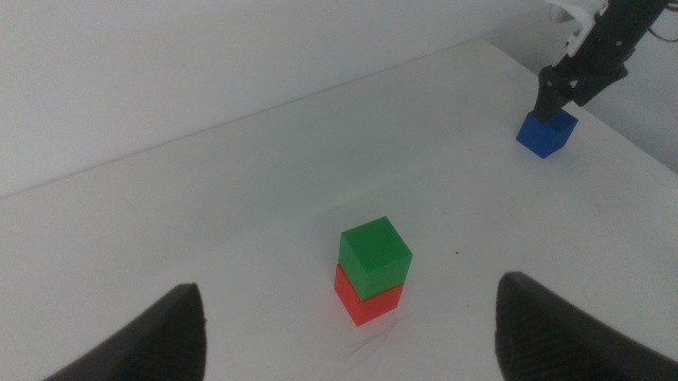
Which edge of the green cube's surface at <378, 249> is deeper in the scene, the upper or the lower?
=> upper
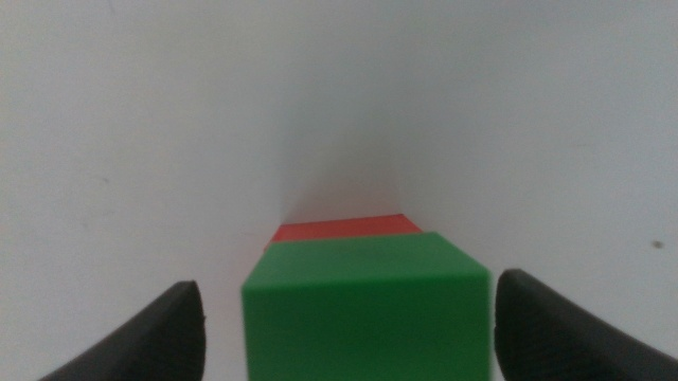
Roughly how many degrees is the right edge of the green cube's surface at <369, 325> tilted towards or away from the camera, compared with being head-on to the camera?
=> 5 degrees away
